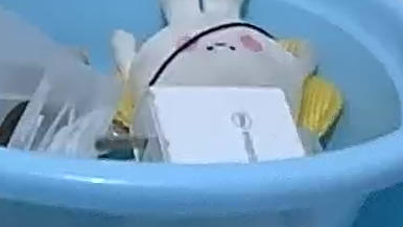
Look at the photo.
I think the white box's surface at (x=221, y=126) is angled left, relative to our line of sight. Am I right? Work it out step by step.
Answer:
Normal (right, down, forward): x=0.32, y=-0.58, z=-0.75
Result: no
